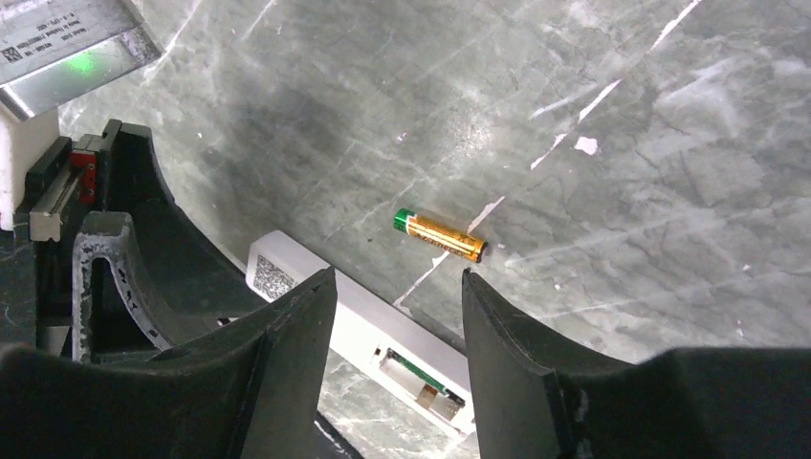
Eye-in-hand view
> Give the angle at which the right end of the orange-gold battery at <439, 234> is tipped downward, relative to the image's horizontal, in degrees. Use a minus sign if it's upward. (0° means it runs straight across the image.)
23
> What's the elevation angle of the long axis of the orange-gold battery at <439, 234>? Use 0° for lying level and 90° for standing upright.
1 deg.
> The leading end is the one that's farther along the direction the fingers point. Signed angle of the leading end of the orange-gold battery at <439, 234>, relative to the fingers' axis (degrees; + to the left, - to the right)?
61
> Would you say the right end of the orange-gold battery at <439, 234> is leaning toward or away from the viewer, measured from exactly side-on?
Toward the viewer.
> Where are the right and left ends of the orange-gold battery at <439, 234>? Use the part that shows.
<483, 253> and <395, 216>
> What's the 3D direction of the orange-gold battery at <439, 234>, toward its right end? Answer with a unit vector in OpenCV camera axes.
[0.86, 0.37, -0.34]
